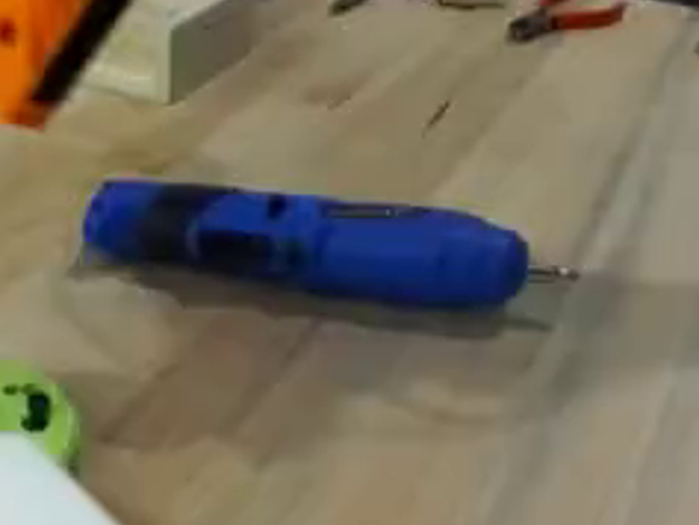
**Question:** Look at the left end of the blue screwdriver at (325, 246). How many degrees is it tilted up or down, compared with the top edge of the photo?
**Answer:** Up by 8 degrees

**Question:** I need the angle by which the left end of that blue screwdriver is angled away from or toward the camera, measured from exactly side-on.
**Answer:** Away by 5 degrees

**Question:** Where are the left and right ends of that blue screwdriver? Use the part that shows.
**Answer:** (85, 211) and (575, 282)

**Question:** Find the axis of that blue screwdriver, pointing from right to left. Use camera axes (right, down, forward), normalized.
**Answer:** (-0.99, -0.15, 0.06)

